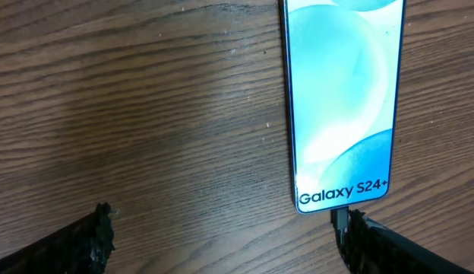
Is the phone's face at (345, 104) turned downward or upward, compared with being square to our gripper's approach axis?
Upward
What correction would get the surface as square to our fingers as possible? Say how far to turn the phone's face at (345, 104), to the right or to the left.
Turn it 6 degrees to the left
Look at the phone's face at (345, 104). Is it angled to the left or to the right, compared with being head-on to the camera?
To the right
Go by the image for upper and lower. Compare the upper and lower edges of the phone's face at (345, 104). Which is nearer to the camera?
The upper edge
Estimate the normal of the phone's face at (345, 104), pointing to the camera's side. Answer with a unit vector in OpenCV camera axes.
[0.12, 0.31, -0.94]
